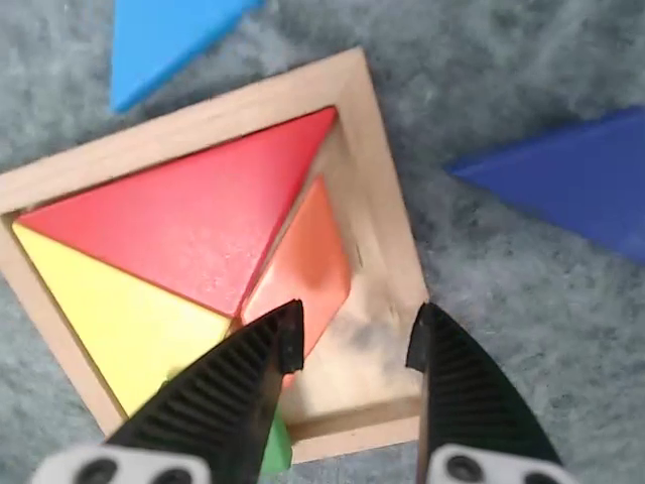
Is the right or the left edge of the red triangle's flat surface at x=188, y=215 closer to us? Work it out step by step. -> Normal (right, down, forward): [-0.08, 0.37, -0.93]
Result: right
